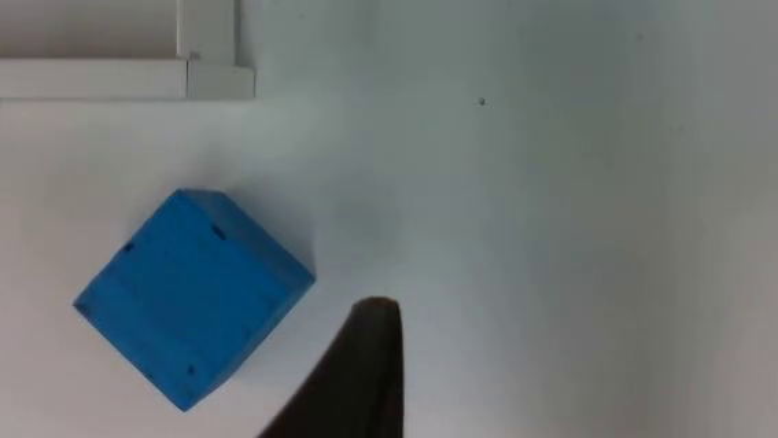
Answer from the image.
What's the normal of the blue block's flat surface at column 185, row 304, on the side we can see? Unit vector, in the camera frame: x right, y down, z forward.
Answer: x=-0.09, y=0.01, z=-1.00
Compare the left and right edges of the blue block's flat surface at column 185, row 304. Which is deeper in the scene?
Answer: Left
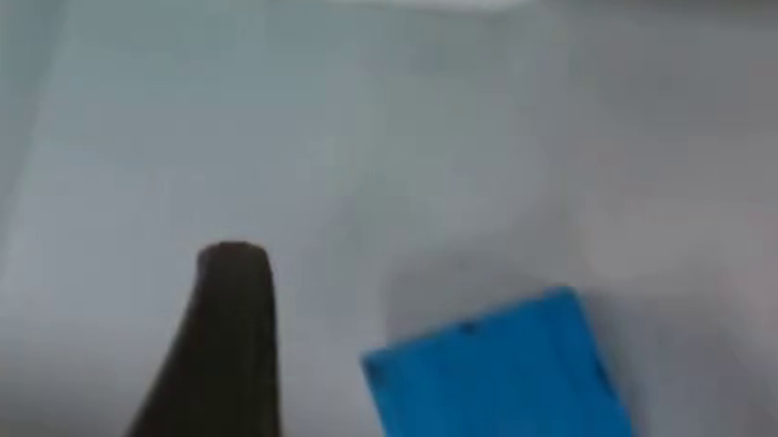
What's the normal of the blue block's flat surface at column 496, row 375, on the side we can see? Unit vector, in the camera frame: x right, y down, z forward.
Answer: x=-0.12, y=-0.24, z=-0.96
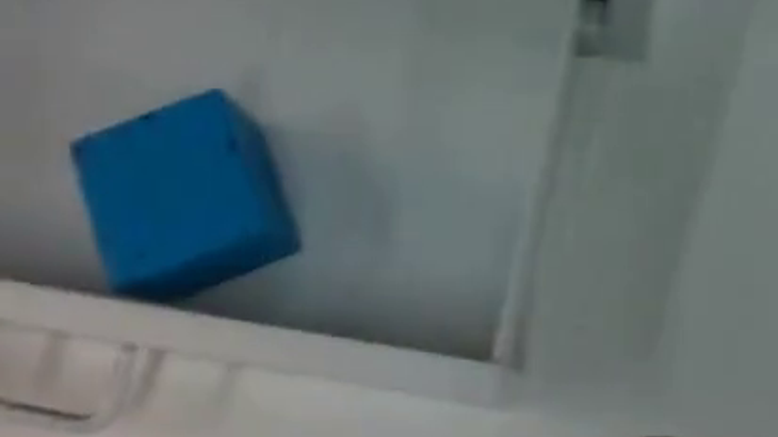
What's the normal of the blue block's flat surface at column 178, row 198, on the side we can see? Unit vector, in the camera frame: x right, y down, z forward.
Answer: x=-0.18, y=-0.27, z=-0.95
